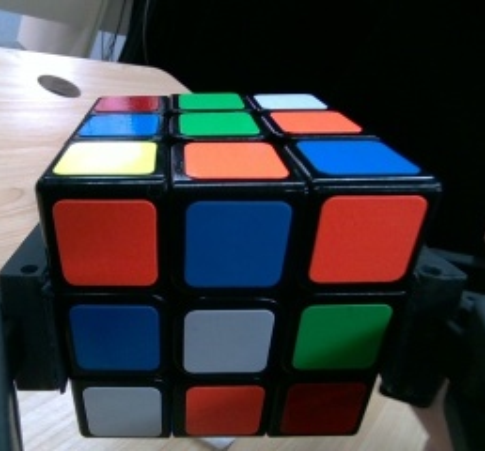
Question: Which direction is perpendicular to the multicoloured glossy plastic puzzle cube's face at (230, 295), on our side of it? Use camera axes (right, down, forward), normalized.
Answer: x=0.15, y=0.44, z=-0.88

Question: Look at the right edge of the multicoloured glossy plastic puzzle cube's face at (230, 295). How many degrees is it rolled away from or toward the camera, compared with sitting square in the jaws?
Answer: Toward the camera by 1°.

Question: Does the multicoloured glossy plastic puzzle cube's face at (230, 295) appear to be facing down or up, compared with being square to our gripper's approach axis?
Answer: Down.

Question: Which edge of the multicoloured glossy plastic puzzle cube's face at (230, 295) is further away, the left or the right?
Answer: The right edge.

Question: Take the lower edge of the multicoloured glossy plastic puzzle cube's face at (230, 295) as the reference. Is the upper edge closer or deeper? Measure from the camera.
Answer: Closer.

